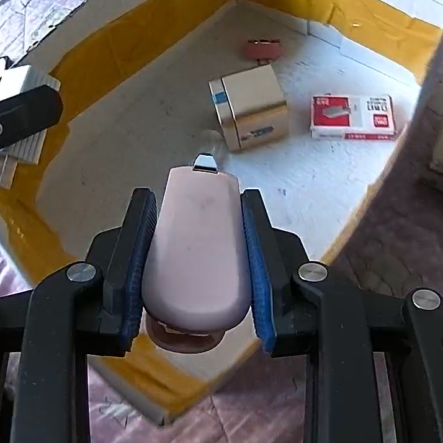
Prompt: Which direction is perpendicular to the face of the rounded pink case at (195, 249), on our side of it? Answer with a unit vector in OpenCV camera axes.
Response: x=0.10, y=-0.70, z=-0.70

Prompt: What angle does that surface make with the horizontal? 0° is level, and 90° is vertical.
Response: 31°

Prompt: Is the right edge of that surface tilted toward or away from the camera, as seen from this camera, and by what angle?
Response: away by 4°

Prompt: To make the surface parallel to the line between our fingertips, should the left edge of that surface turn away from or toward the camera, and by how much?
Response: turn it away from the camera by 3°

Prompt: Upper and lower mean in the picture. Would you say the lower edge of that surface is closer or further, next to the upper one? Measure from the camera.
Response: closer

